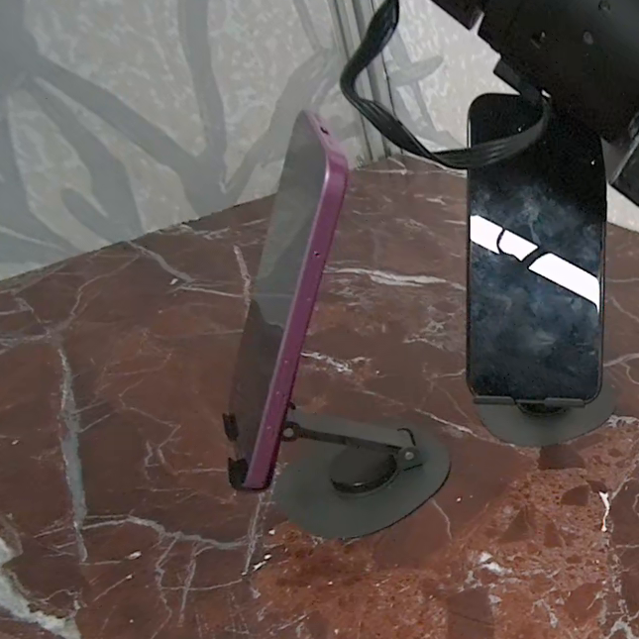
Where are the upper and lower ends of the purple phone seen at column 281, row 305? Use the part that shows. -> column 325, row 118 and column 239, row 488
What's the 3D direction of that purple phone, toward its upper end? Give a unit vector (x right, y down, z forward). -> x=0.25, y=-0.91, z=-0.32
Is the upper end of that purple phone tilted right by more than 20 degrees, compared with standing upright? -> yes
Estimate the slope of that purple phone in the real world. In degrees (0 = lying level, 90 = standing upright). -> 61 degrees
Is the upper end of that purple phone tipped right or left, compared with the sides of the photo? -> right
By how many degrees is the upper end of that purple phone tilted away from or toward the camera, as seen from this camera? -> toward by 19 degrees
